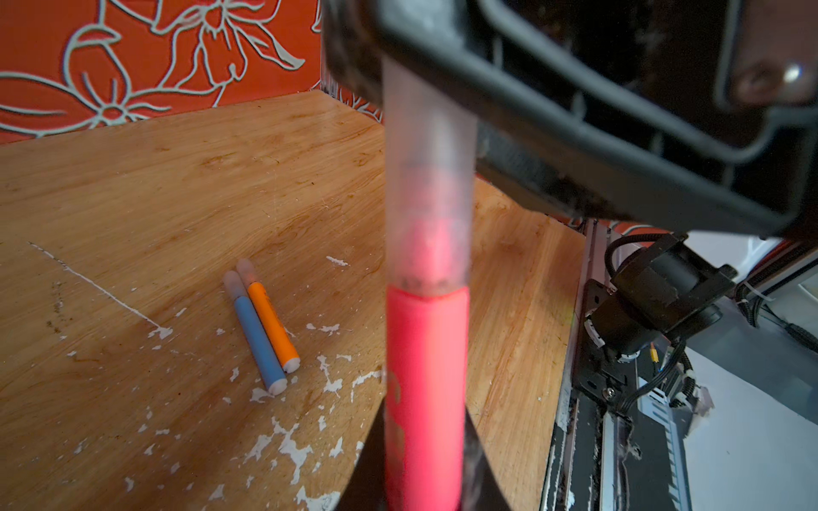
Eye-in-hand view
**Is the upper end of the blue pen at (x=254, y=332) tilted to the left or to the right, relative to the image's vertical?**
To the left.

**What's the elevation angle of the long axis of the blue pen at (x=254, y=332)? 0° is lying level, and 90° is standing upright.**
0 deg.

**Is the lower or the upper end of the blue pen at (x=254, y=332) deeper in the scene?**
The upper end.

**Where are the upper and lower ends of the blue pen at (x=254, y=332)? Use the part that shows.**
(x=228, y=271) and (x=280, y=393)

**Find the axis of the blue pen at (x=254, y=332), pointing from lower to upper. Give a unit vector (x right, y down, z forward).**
[-0.60, -0.65, 0.46]

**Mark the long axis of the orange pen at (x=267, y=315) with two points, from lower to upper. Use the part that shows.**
(x=294, y=370) and (x=240, y=259)

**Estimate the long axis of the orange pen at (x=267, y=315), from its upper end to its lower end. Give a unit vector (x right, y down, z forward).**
[0.61, 0.64, -0.46]

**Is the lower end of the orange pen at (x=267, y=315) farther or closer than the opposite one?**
Closer.

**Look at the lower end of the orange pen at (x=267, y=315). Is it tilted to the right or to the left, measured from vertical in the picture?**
To the right.

